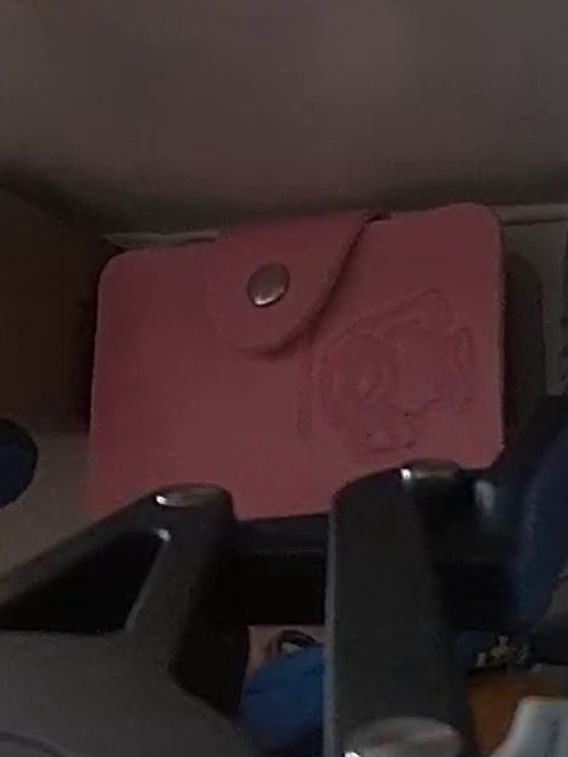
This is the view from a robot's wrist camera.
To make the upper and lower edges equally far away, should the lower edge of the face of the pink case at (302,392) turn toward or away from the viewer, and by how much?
Turn it 13 degrees away from the viewer
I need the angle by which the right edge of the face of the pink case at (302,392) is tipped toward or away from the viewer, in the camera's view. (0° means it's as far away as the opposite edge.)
34 degrees toward
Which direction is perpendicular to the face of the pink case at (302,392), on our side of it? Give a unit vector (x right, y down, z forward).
[-0.56, -0.20, -0.80]
